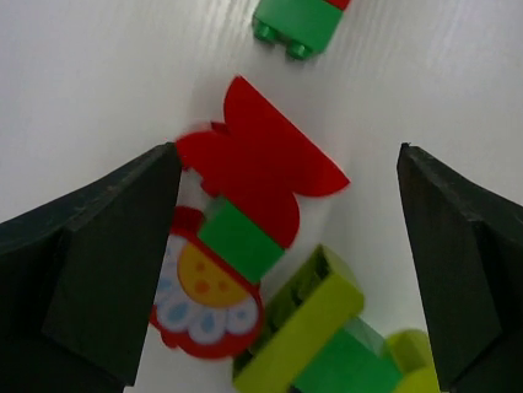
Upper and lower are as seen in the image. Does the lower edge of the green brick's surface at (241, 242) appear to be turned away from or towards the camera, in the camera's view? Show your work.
Normal (right, down, forward): [0.03, 0.28, -0.96]
Result: away from the camera
